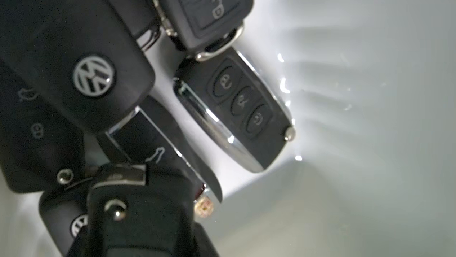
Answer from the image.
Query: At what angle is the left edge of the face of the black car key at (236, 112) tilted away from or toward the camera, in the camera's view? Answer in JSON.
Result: {"direction": "toward", "degrees": 27}
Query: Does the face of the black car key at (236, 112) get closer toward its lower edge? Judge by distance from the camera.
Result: No.
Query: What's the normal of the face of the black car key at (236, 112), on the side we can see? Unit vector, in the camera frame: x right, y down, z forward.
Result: (0.40, 0.41, -0.82)
